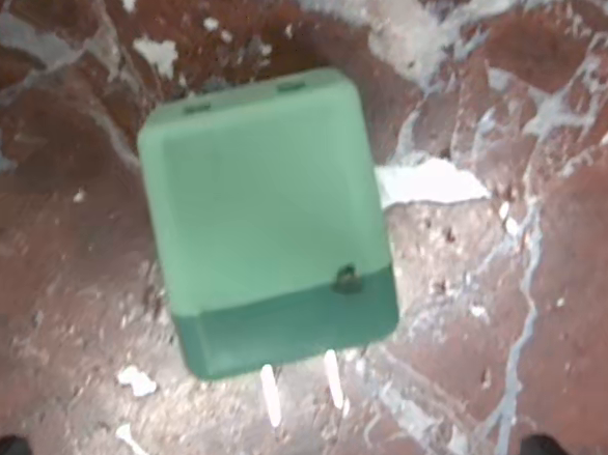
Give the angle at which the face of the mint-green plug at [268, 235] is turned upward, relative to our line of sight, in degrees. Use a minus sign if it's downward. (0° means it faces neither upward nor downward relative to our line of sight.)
-18

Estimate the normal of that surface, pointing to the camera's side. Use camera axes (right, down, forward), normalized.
[0.07, 0.30, -0.95]

